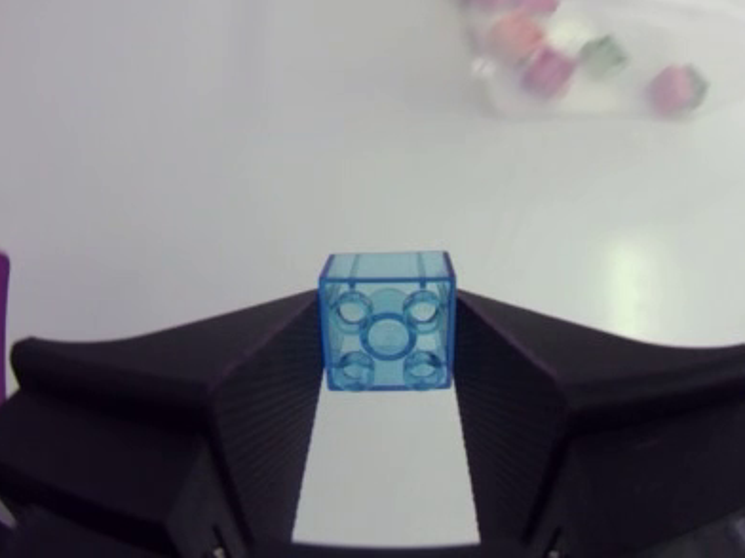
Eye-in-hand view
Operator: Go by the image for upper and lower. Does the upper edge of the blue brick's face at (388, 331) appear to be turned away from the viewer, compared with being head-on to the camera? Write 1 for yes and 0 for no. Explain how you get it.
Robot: Normal (right, down, forward): x=-0.05, y=0.30, z=-0.95
Result: 0
